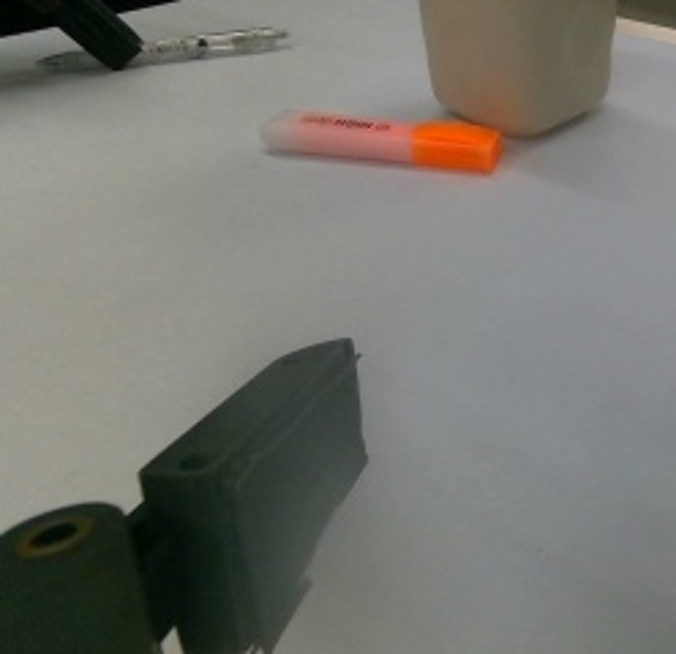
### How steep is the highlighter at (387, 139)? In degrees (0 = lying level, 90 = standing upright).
0°

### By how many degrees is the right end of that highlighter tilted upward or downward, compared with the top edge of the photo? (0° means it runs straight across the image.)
5° down

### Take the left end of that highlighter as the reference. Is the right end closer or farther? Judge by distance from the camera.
Closer

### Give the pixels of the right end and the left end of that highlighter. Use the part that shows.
(500, 150) and (262, 128)

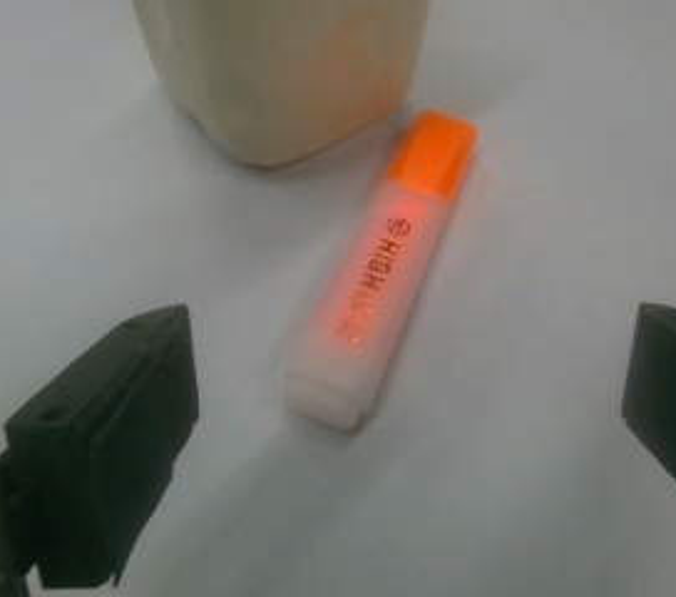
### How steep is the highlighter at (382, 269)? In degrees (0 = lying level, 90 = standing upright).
0°

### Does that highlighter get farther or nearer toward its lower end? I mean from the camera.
Nearer

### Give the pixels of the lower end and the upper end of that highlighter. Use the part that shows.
(314, 418) and (452, 114)

